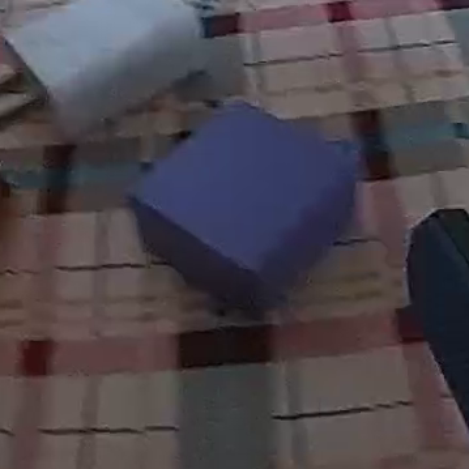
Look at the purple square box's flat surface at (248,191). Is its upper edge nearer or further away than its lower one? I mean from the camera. further away
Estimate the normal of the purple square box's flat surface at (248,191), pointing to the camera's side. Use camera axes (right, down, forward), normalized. (-0.08, -0.58, -0.81)
